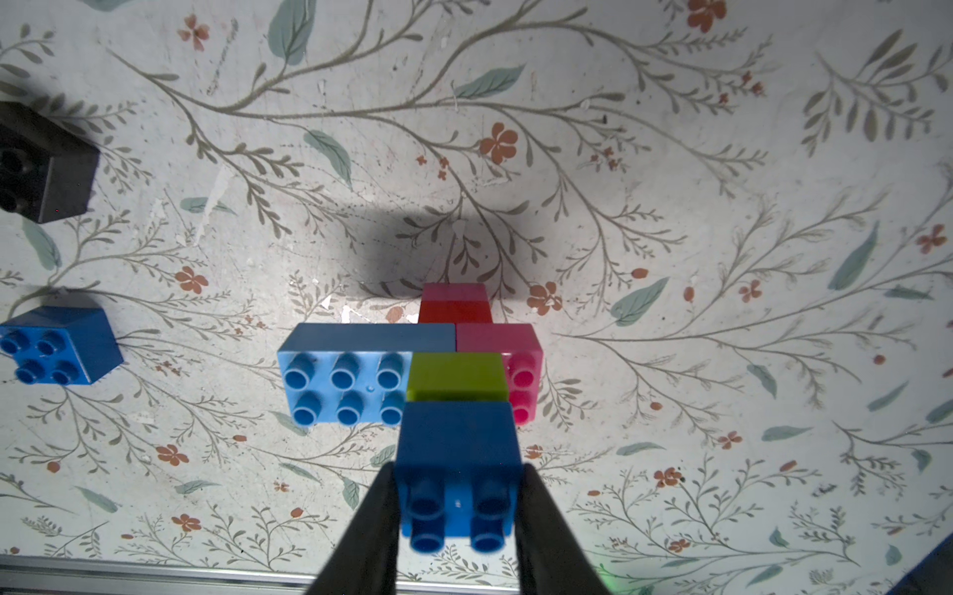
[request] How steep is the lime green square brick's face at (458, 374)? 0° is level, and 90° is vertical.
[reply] 86°
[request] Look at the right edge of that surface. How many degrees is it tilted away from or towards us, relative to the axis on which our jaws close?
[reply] 0°
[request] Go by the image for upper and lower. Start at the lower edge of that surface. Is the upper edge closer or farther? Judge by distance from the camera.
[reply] farther
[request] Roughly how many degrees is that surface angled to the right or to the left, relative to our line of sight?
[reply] 0°
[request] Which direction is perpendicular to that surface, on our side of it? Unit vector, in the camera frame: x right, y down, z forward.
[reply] x=0.02, y=-0.87, z=-0.49
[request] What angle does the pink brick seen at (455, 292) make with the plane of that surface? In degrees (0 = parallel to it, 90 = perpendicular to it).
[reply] 0°
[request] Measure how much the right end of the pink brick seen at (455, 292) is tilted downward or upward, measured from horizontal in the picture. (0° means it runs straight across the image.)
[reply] 1° down
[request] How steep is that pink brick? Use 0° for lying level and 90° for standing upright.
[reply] 2°
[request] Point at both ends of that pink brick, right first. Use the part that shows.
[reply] (488, 292) and (422, 292)
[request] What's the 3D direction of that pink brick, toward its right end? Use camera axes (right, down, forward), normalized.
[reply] x=1.00, y=0.01, z=0.04
